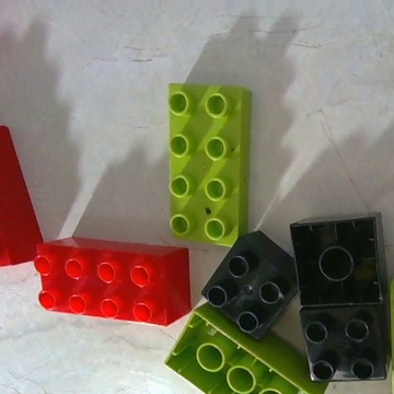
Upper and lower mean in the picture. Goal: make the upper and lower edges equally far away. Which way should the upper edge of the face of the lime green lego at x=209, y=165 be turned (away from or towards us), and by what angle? turn it away from us by 1°
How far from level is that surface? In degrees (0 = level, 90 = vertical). 3°
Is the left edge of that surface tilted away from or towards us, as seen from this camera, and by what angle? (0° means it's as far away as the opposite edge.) away by 26°
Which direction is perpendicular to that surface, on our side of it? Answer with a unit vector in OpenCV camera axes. (-0.46, 0.09, -0.88)
